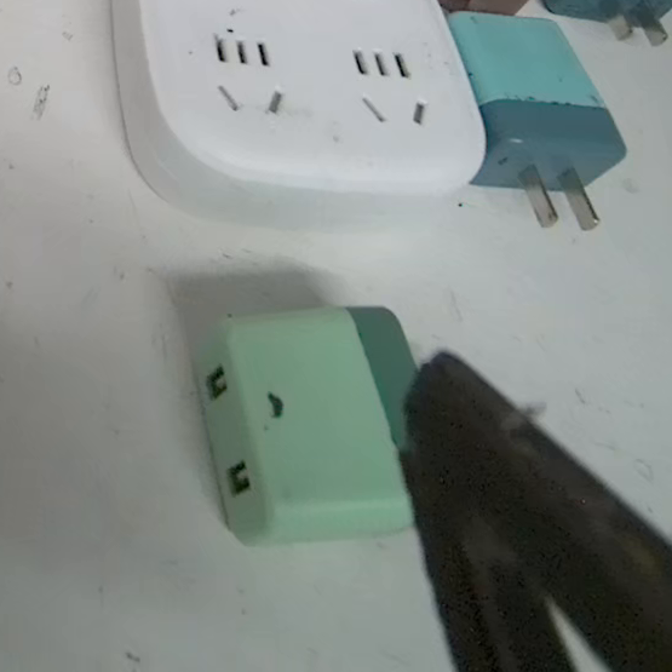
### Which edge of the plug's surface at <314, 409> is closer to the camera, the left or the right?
left

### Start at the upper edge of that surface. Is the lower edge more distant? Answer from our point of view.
nope

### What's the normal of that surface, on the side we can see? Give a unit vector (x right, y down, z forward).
[0.39, -0.30, -0.87]

